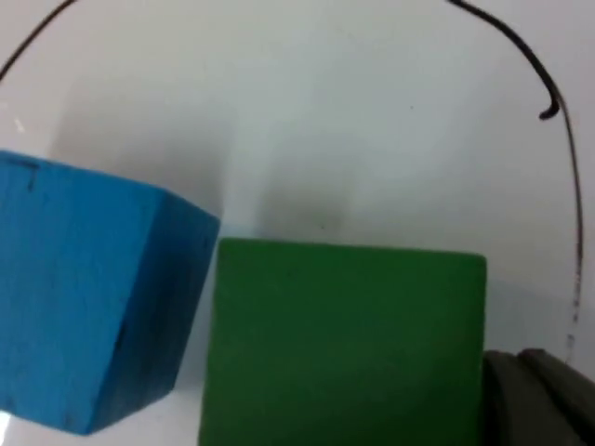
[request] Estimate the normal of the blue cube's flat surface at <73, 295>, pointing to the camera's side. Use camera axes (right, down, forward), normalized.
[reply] [-0.05, -0.15, -0.99]
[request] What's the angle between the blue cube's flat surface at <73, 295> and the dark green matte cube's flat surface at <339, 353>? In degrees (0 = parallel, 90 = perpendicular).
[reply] 7 degrees.
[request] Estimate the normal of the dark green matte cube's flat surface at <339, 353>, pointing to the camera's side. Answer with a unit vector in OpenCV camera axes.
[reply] [-0.06, -0.27, -0.96]
